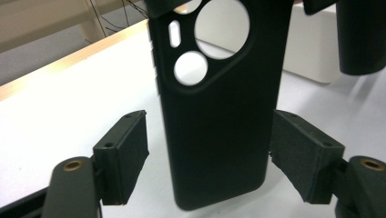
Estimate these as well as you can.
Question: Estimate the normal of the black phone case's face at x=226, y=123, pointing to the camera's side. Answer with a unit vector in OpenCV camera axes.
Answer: [0.27, 0.39, -0.88]

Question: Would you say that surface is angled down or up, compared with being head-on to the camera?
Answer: down

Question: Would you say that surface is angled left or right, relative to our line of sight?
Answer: right

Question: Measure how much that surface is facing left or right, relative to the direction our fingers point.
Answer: right by 16°

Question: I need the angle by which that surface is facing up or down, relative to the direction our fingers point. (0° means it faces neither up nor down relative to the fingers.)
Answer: down by 7°

